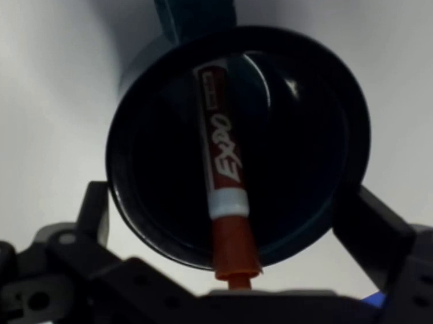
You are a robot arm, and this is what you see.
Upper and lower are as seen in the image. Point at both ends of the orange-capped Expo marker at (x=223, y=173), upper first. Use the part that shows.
(x=208, y=61) and (x=240, y=289)

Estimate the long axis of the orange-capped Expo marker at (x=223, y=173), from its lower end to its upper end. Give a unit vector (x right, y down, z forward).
x=-0.12, y=-0.90, z=0.42

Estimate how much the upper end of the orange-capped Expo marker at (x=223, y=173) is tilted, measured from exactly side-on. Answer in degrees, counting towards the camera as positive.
-25

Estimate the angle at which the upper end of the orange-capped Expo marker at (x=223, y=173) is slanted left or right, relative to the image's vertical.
8° left.

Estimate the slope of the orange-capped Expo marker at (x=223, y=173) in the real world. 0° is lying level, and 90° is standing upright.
48°.

